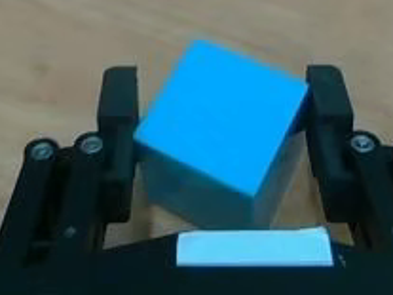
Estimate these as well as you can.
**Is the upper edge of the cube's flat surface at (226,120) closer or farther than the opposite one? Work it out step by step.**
Normal (right, down, forward): (-0.04, -0.47, -0.88)
Result: Farther

